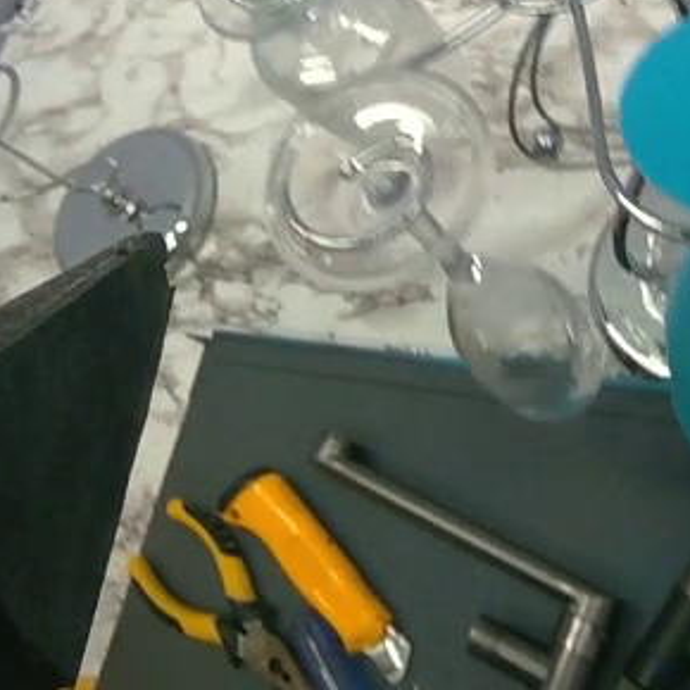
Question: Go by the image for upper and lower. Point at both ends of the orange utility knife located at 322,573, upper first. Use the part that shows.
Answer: 244,476 and 405,675

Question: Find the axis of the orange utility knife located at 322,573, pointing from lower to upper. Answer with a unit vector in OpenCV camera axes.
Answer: x=-0.63, y=-0.63, z=0.46

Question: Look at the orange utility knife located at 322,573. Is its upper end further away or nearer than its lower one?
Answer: further away

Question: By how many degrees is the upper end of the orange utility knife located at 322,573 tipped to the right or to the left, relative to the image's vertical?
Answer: 39° left

